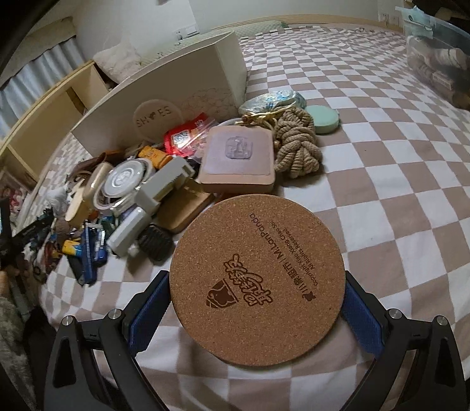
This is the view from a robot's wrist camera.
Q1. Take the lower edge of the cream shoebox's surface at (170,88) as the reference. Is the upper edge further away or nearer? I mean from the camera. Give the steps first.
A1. Normal (right, down, forward): x=-0.05, y=0.82, z=-0.57
Result: nearer

